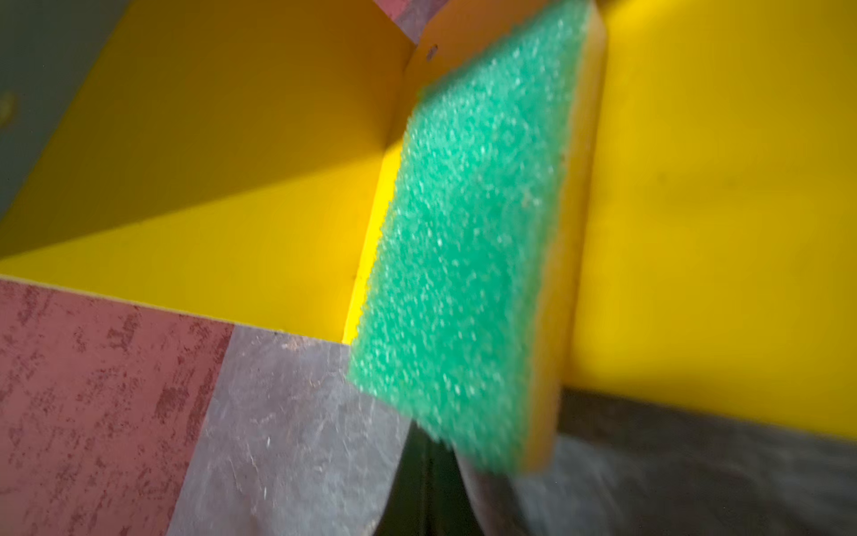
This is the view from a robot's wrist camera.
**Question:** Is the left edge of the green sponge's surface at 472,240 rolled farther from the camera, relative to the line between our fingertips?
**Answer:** Yes.

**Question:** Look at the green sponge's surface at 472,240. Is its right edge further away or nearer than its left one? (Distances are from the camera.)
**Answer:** Nearer.

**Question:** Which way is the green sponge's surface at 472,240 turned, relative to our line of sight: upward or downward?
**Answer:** Up.

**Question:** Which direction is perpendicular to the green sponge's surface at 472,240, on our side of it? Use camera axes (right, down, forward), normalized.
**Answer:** x=-0.68, y=-0.29, z=-0.67

